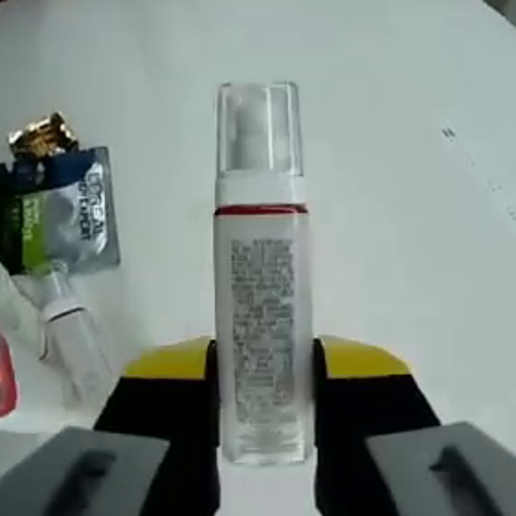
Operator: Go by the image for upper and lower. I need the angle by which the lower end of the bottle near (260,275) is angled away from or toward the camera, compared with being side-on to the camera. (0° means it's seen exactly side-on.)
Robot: 0 degrees
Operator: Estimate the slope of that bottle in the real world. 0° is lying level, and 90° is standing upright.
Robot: 24 degrees
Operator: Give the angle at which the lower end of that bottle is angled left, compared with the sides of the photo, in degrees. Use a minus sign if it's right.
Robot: -1
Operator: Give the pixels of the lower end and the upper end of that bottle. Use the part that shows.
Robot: (266,463) and (257,83)
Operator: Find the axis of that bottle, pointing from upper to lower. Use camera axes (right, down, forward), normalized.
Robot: x=0.02, y=1.00, z=-0.04
